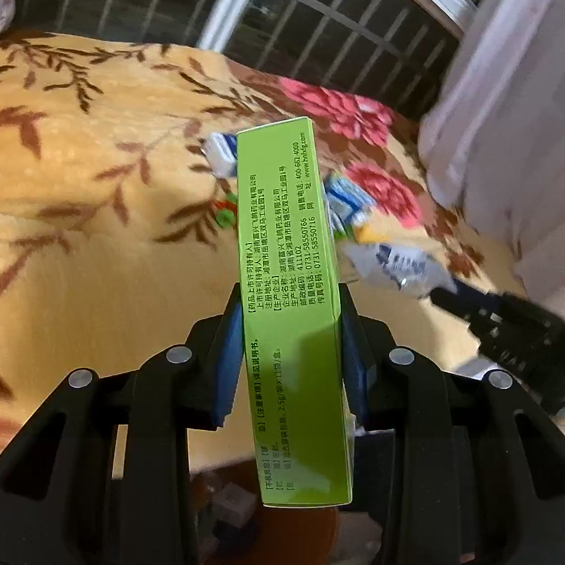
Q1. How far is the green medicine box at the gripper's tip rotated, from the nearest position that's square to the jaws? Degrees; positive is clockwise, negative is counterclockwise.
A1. -8

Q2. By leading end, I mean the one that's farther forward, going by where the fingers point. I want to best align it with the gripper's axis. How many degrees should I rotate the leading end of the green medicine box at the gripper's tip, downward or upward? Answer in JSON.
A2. {"turn": "down", "degrees": 53}

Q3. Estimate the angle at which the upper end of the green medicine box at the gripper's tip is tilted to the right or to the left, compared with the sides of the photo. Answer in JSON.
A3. {"direction": "left", "degrees": 6}

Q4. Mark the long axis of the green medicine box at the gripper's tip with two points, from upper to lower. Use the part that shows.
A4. (270, 120) and (313, 508)

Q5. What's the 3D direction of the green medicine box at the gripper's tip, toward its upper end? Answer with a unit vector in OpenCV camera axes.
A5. x=-0.10, y=-0.98, z=0.17

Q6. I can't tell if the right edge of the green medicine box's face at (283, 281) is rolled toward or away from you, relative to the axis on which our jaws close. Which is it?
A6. toward

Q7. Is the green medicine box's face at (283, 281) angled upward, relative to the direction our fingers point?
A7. yep

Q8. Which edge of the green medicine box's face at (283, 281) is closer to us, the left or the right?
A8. right

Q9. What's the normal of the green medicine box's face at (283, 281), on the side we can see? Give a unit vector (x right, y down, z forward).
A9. x=-0.25, y=-0.12, z=-0.96

